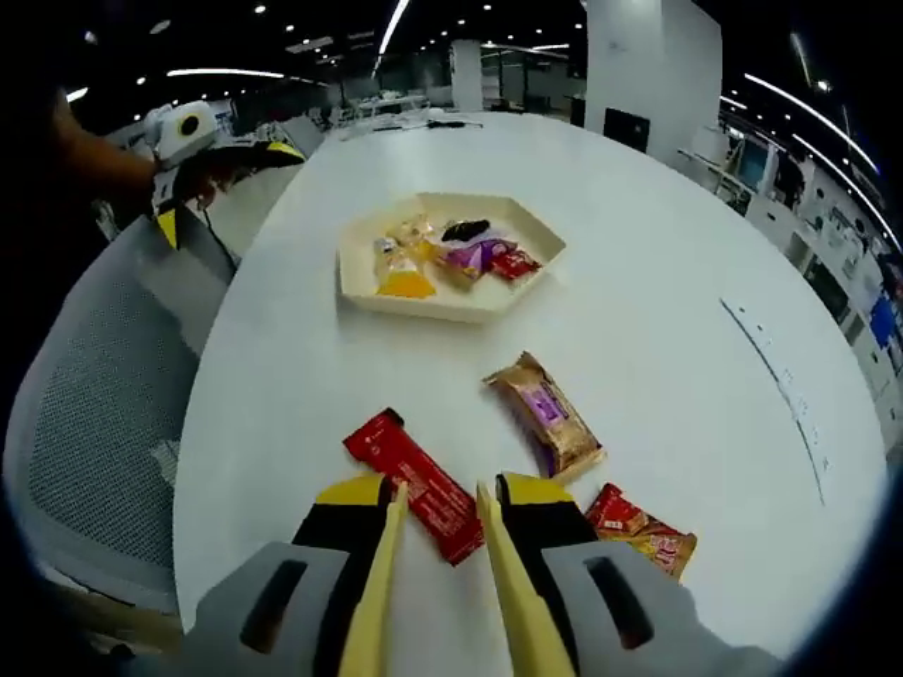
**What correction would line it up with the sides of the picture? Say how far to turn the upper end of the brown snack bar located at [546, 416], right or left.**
Turn it right by 35°

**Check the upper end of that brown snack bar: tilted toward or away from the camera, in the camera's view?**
Away

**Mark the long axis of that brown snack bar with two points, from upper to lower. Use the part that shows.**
[507, 361] and [584, 471]

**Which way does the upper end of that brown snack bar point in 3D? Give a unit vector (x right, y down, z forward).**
[-0.43, -0.68, 0.60]

